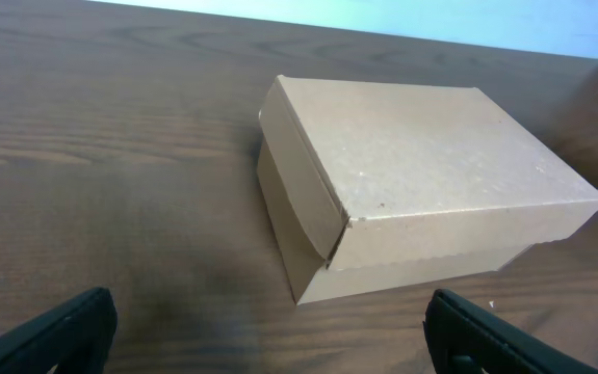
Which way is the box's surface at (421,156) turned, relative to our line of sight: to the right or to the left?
right
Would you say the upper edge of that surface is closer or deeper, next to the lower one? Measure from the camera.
deeper
